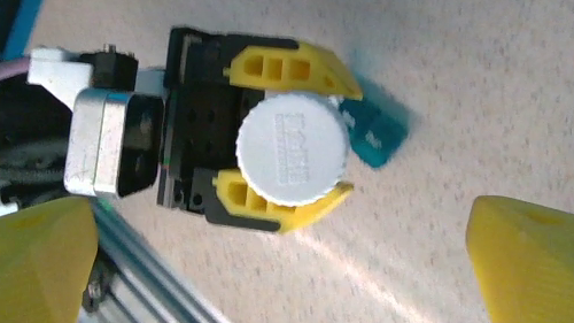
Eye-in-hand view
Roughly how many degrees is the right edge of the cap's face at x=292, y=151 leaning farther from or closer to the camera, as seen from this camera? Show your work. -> Normal (right, down, forward): [-0.13, 0.12, -0.98]
Result: 7 deg closer
